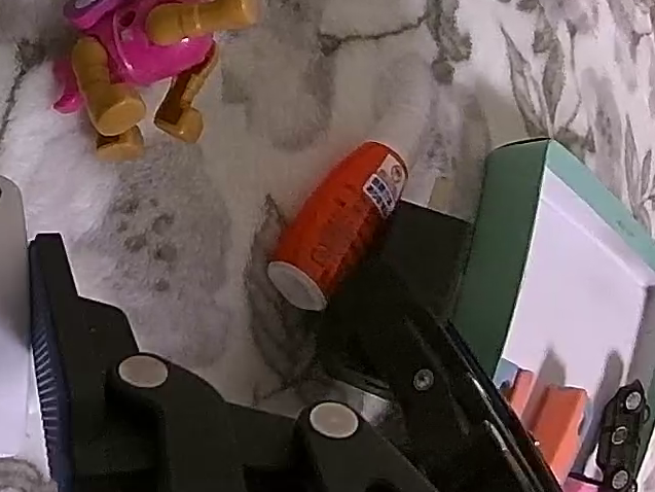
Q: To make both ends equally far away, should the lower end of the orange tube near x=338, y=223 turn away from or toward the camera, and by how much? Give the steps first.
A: Ends: lower x=283, y=298; upper x=389, y=145
Axis, upper to lower (right, down, forward): [-0.55, 0.74, -0.40]
Result: Turn it away from the camera by 26 degrees
